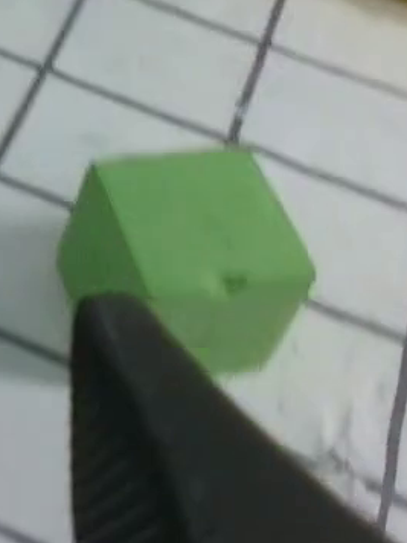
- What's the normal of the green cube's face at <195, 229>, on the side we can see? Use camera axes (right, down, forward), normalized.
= (0.26, -0.59, -0.76)
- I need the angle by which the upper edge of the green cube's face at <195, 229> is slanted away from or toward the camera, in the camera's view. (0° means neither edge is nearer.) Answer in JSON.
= {"direction": "away", "degrees": 39}
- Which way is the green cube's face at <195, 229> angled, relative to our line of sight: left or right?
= Right
